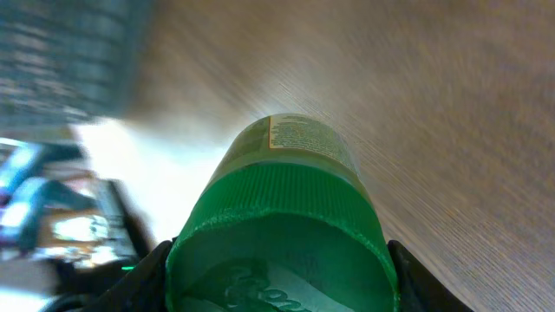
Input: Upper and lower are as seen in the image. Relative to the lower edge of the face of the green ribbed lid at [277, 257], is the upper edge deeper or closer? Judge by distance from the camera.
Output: Closer.
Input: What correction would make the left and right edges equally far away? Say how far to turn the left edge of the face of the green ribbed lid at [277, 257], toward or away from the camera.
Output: Turn it toward the camera by 2°.
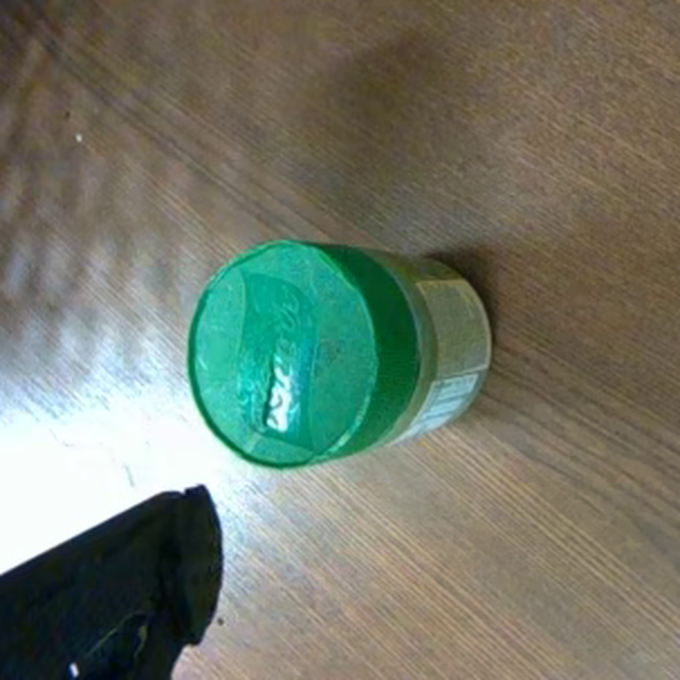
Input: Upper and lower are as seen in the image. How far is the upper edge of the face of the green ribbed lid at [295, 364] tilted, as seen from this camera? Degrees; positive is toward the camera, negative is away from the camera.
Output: 6
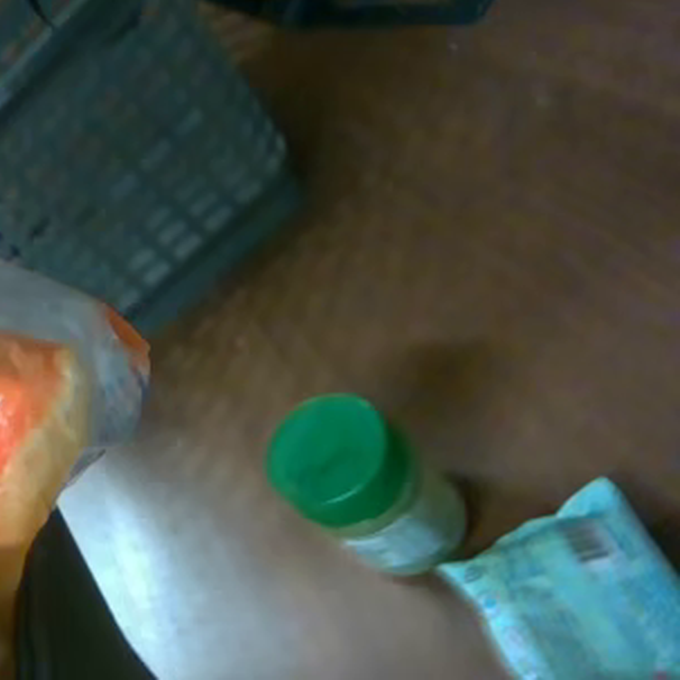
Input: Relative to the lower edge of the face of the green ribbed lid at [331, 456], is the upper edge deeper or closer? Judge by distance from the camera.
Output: Deeper.
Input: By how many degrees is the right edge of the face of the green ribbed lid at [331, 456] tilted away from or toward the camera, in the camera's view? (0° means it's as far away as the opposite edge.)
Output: Toward by 30°.
